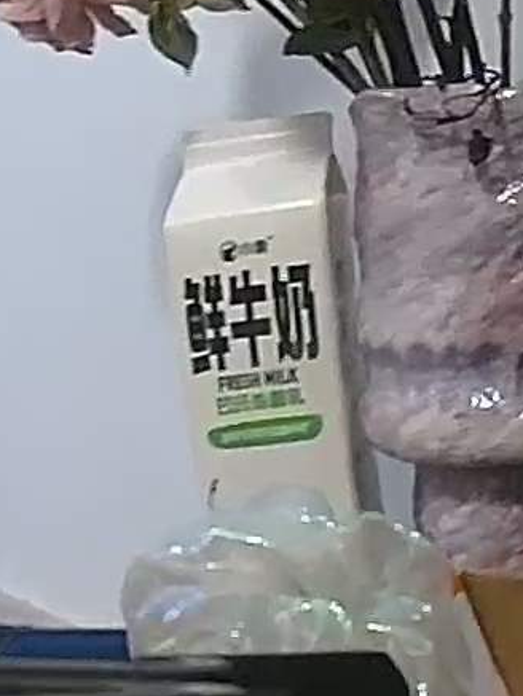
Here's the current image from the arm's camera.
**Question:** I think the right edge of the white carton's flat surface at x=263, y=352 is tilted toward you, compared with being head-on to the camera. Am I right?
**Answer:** yes

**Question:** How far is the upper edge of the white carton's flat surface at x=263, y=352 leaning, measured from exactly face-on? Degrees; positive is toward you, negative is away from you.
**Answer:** 9

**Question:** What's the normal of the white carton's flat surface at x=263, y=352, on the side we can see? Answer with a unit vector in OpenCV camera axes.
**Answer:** [-0.24, 0.15, -0.96]

